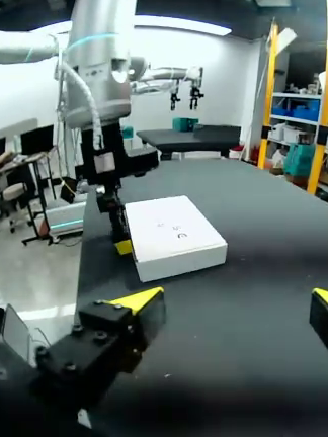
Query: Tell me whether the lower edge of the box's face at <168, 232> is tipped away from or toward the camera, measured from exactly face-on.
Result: toward
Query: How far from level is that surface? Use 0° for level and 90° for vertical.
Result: 1°
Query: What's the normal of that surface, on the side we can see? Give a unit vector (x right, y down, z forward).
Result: [-0.05, -0.87, -0.49]
